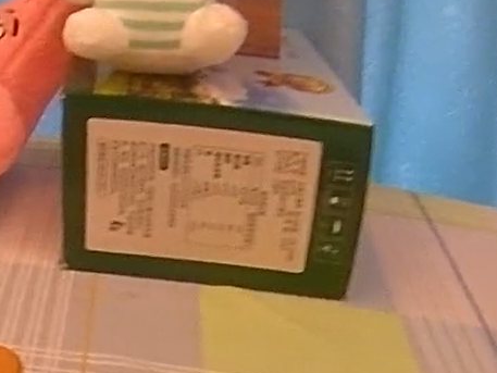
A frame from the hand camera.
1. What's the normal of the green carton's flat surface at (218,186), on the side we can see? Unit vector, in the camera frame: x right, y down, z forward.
[0.09, 0.36, -0.93]
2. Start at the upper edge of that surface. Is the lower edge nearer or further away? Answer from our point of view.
Further away
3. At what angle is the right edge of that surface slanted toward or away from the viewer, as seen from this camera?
4 deg away
